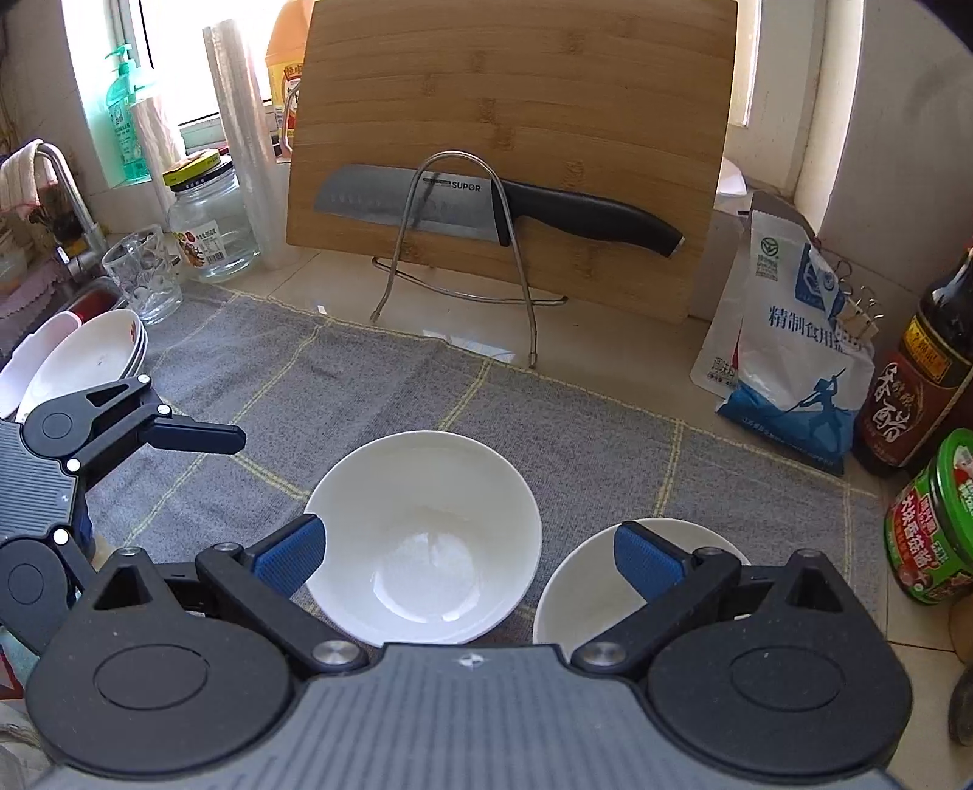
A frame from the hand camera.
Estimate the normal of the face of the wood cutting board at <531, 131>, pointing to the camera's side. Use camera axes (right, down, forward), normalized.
x=-0.37, y=0.35, z=-0.86

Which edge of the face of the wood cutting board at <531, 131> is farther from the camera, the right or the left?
Left

